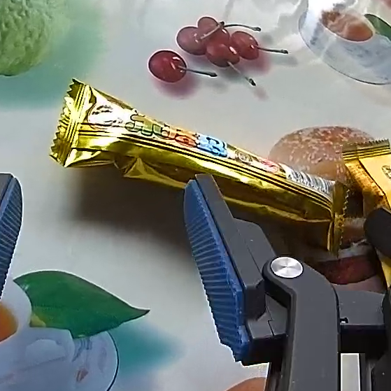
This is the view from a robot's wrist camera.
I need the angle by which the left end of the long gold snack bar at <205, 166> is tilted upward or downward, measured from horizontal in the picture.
20° up

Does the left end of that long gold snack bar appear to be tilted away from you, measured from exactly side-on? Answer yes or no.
no

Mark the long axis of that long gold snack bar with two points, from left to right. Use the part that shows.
<59, 111> and <350, 215>

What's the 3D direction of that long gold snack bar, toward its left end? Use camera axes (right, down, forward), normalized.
(-0.88, -0.31, -0.35)

